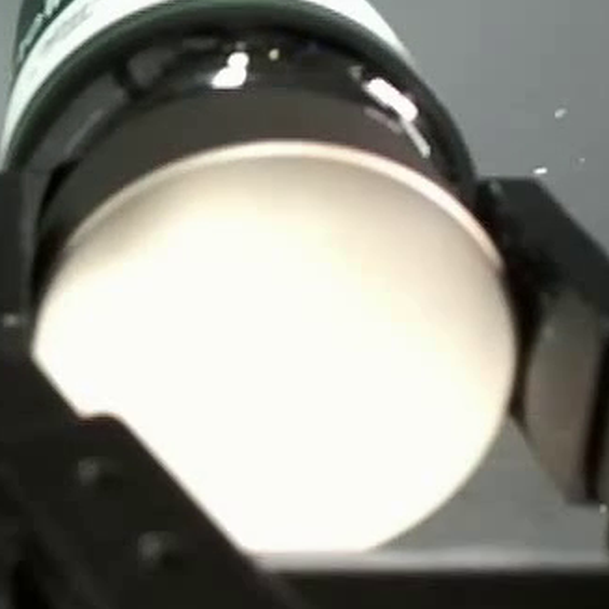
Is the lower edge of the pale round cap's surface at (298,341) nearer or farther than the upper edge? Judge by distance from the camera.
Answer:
farther
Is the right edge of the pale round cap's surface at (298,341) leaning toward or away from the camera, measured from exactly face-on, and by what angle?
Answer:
7 deg away
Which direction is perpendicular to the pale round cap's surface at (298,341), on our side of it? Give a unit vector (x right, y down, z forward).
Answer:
[0.11, 0.43, -0.90]
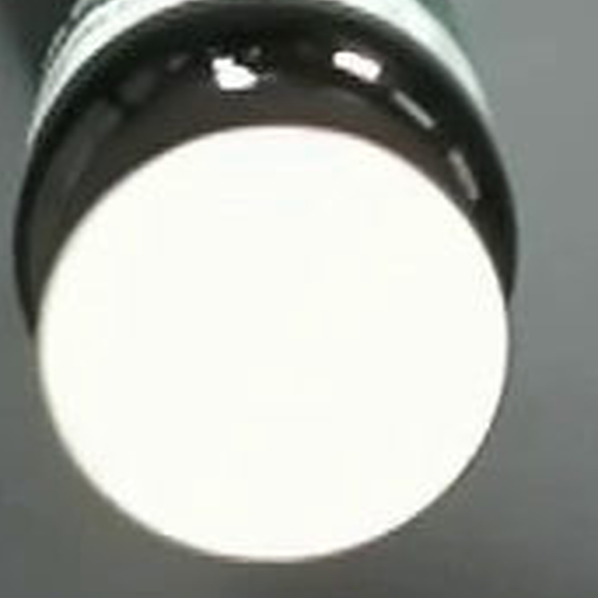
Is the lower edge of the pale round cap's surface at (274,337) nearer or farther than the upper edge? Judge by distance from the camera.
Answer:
farther
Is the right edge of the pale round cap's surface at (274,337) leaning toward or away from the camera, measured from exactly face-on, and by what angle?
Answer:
1 deg toward
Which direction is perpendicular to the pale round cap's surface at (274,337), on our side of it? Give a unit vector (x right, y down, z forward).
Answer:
[0.00, 0.36, -0.93]
